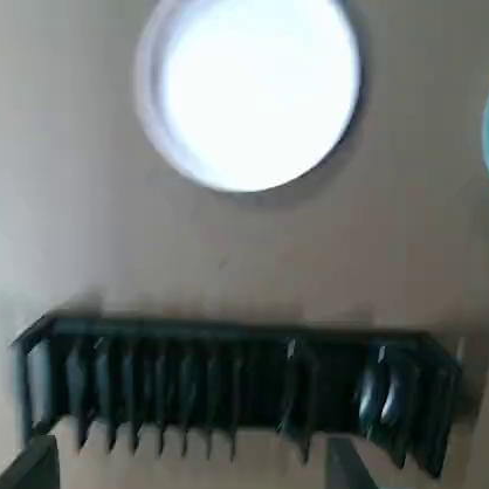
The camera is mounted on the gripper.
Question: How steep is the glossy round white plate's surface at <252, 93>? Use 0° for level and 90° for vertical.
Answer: 1°

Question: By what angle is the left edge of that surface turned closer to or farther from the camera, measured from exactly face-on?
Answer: 0°

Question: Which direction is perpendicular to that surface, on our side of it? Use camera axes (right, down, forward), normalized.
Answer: [-0.02, 0.19, -0.98]

